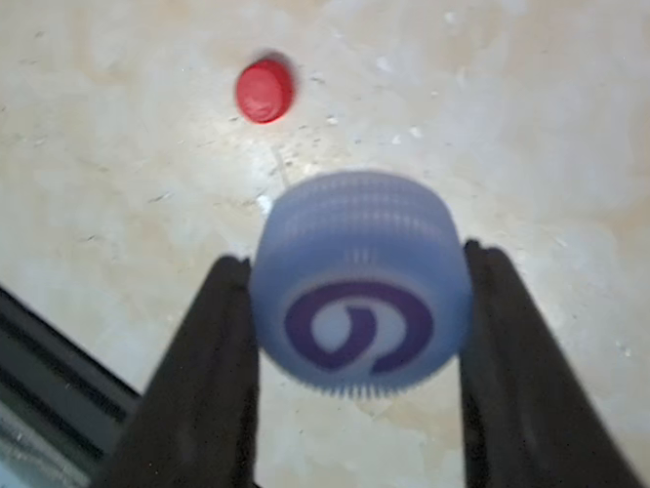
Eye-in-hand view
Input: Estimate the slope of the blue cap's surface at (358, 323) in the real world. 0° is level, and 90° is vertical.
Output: 25°.
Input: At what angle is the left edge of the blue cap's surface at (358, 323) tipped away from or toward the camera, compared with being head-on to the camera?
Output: 6° away from the camera.
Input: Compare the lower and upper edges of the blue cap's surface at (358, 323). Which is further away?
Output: The lower edge.
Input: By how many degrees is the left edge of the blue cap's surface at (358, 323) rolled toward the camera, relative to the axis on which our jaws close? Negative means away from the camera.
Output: -4
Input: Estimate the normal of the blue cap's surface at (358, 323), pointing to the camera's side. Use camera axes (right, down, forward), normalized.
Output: (-0.12, 0.67, -0.73)
